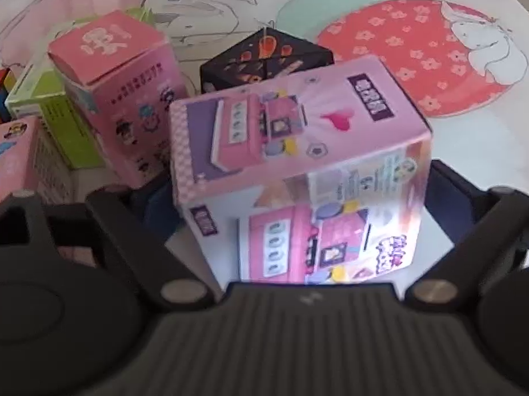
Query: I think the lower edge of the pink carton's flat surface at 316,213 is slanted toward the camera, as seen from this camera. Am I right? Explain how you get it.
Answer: Normal (right, down, forward): (0.20, 0.68, -0.70)
Result: no
